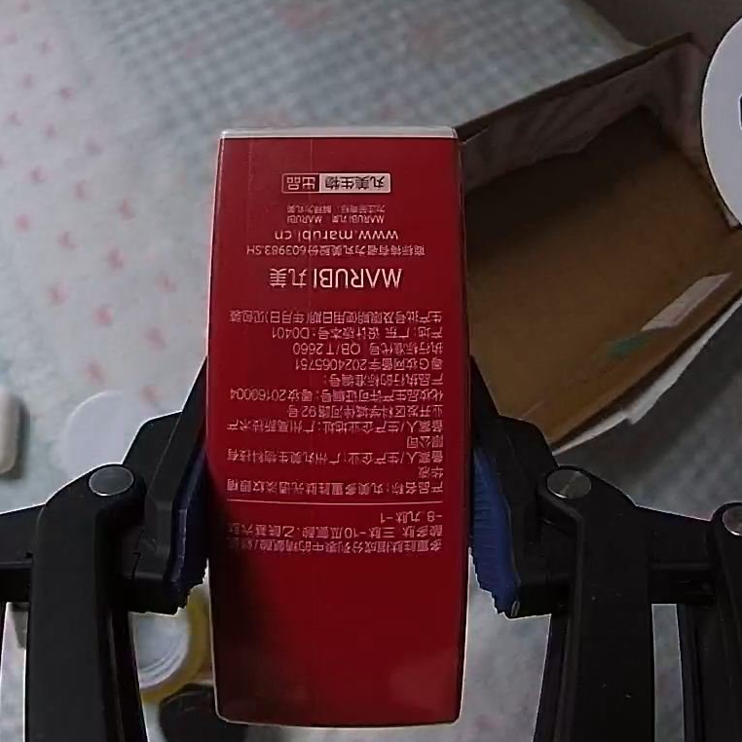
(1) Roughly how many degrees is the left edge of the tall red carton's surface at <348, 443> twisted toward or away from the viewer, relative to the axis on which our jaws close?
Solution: away by 1°
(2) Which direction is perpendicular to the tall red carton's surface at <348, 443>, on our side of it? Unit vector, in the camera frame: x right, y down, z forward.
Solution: (0.05, -0.03, -1.00)
